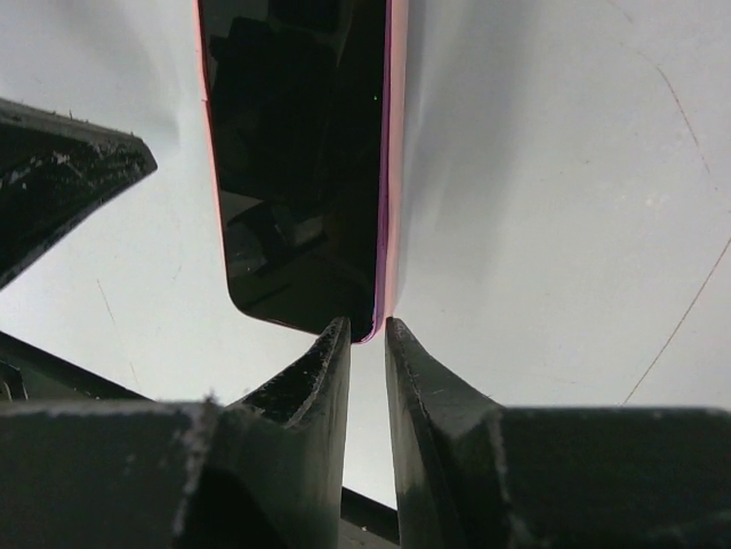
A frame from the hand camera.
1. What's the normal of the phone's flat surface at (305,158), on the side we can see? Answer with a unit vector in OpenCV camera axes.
[-0.33, 0.42, -0.85]
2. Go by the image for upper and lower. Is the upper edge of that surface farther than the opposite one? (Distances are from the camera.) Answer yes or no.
No
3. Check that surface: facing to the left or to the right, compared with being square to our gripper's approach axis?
Left
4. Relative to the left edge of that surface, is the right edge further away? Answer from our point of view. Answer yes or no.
No
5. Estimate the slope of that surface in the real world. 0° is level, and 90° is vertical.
3°
